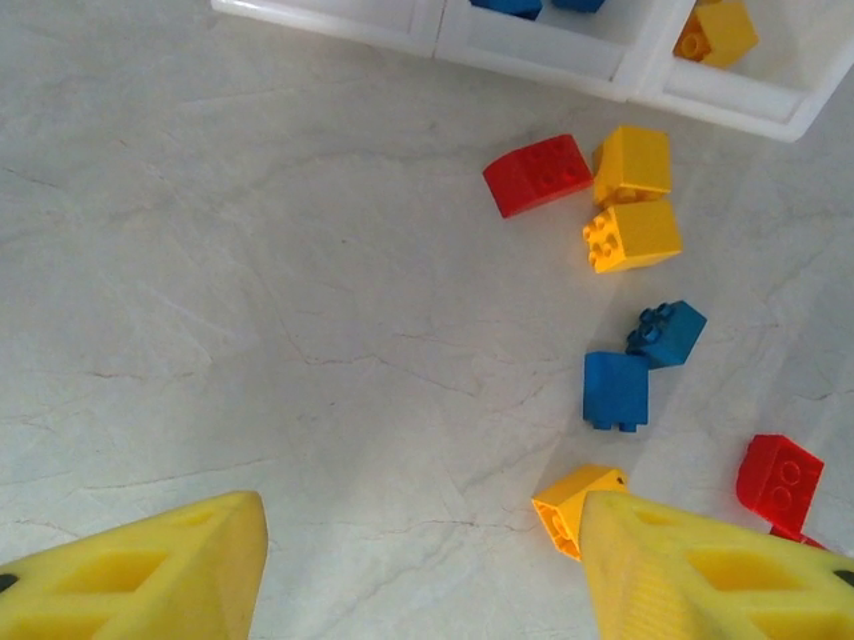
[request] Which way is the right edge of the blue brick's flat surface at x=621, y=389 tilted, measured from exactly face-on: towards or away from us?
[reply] Away.
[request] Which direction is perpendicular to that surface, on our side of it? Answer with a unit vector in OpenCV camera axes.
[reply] (0.18, -0.19, -0.96)
